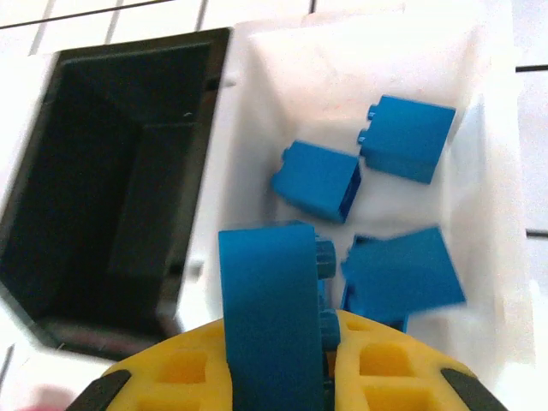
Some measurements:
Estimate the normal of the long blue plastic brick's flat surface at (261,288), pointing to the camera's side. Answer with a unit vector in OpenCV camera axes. [0.02, 0.02, -1.00]
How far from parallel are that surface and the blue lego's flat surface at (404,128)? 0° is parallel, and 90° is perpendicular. 25°
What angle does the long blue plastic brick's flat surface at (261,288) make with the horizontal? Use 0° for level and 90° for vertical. 26°
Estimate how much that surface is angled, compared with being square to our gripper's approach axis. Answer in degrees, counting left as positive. -2
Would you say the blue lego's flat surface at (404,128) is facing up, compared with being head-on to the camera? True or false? True
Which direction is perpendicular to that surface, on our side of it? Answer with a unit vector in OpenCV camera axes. [-0.30, -0.26, -0.92]
